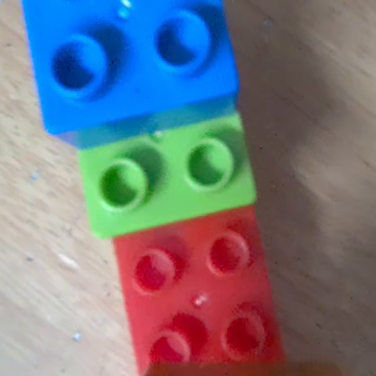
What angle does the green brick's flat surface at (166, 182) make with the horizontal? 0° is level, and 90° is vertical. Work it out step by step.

Normal (right, down, forward): (0.06, 0.06, -1.00)
Up: (-0.04, -0.07, -1.00)
Result: 9 degrees

